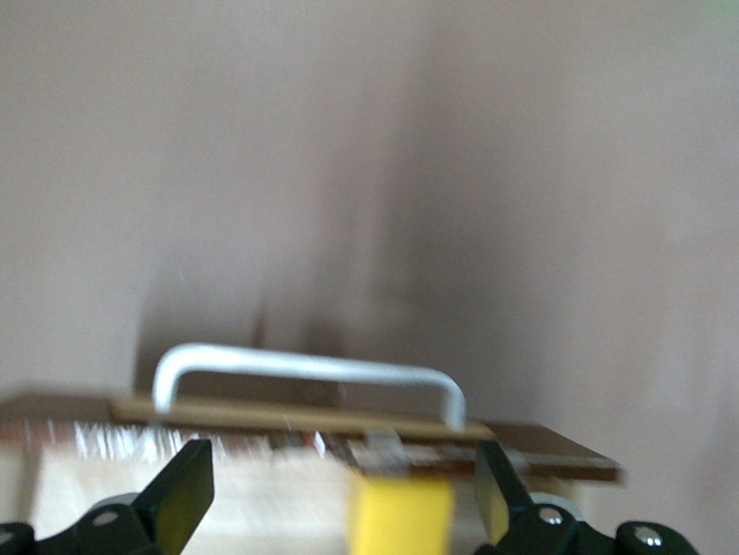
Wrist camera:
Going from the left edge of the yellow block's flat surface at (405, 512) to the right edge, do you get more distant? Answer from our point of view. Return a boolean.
true
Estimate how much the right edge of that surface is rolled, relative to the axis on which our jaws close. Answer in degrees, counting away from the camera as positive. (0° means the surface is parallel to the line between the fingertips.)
10
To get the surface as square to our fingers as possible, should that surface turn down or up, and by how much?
turn it 5 degrees down
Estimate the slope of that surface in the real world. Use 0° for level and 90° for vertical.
0 degrees
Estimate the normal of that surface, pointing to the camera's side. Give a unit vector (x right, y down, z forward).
[0.17, -0.01, -0.99]
